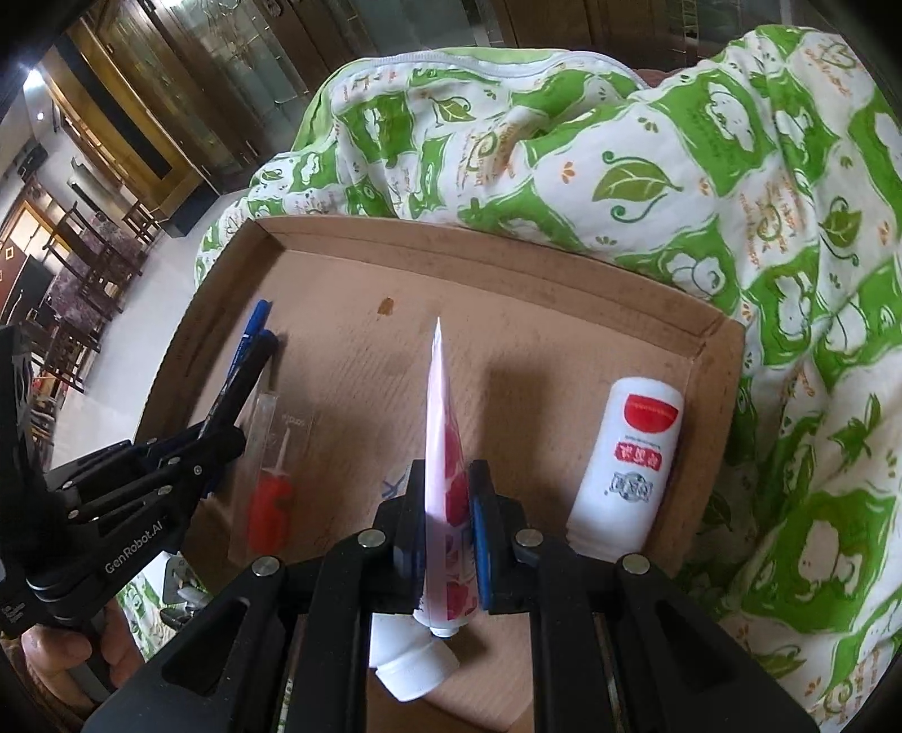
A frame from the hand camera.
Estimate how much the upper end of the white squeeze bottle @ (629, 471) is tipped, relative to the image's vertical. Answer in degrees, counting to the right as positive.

16

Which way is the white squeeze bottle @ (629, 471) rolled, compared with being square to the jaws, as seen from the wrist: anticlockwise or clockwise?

Clockwise.

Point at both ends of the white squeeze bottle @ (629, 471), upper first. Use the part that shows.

(651, 379) and (598, 560)

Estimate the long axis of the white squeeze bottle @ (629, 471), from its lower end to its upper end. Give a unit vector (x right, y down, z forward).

(0.34, -0.92, 0.22)

